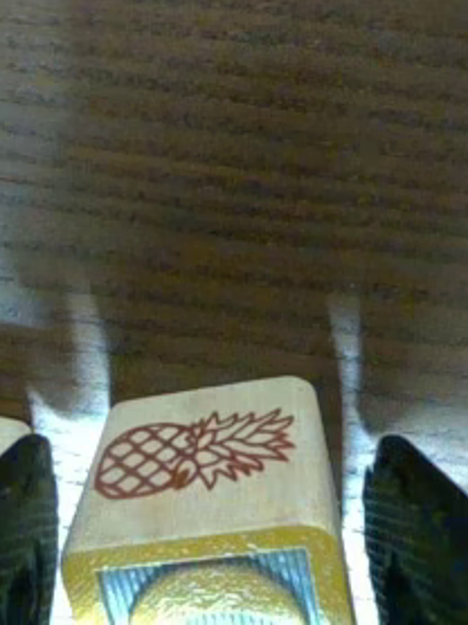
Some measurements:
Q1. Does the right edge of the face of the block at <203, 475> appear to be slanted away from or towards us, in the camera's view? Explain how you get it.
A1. Normal (right, down, forward): [-0.12, -0.88, -0.47]
Result: Towards us

